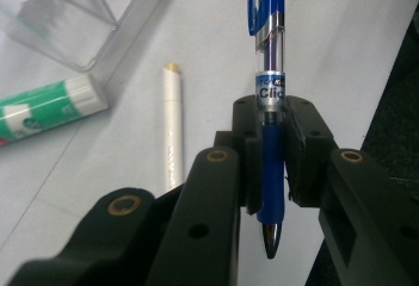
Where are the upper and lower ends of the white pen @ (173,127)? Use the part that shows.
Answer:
(171,63) and (175,189)
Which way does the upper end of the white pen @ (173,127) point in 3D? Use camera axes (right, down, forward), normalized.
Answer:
[-0.04, -1.00, 0.06]
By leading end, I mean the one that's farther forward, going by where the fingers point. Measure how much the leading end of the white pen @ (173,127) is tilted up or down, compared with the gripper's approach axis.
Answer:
69 degrees up
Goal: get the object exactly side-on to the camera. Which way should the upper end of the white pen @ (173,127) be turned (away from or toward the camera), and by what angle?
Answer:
turn it 8 degrees toward the camera
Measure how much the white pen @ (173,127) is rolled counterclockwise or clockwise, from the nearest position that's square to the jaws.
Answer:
3 degrees counterclockwise
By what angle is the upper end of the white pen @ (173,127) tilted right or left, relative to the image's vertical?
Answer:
2 degrees left
